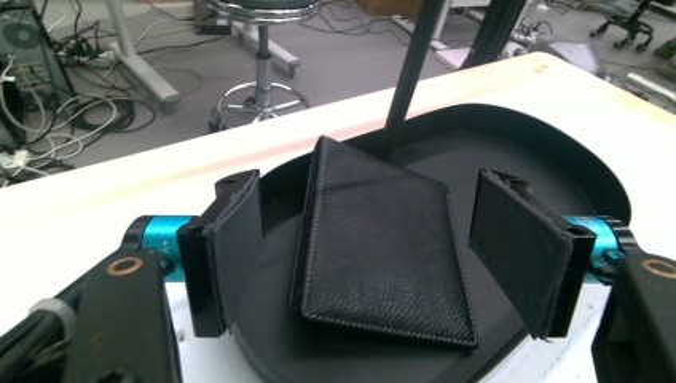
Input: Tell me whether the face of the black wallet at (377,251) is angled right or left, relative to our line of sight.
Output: Right
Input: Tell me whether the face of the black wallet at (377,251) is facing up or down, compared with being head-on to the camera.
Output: Up
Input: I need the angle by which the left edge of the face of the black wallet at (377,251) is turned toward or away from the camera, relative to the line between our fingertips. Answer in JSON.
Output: {"direction": "toward", "degrees": 23}
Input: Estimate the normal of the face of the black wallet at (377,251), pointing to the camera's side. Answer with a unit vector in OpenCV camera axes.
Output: (0.38, -0.53, -0.75)
